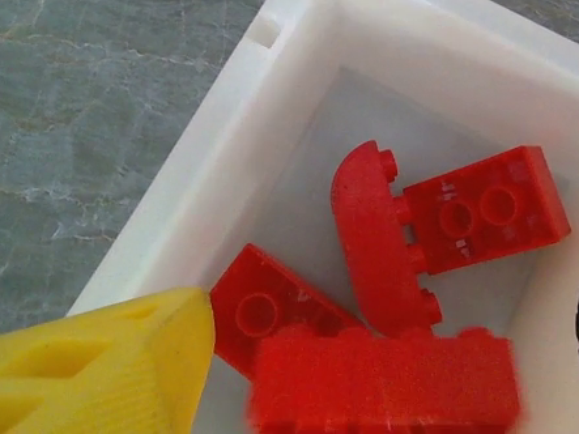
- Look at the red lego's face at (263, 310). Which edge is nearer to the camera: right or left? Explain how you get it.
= Normal (right, down, forward): x=-0.16, y=-0.05, z=-0.99
Result: The right edge
